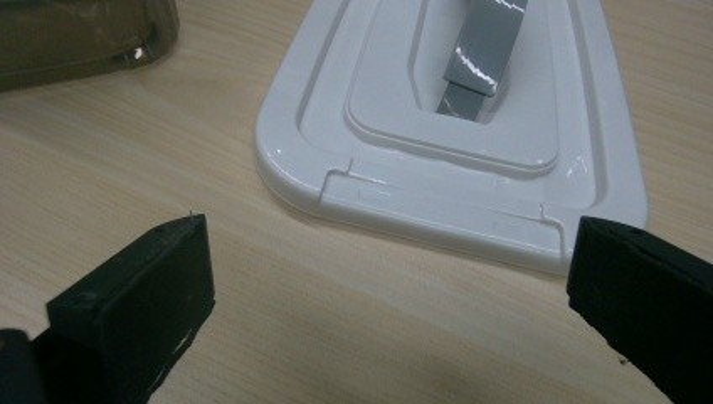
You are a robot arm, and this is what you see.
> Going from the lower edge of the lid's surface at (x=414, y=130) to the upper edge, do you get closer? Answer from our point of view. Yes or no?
no
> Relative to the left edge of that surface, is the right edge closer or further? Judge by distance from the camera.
further
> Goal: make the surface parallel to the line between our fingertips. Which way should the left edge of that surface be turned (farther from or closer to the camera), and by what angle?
turn it farther from the camera by 6°
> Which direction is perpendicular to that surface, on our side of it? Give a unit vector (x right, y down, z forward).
x=0.12, y=-0.53, z=-0.84
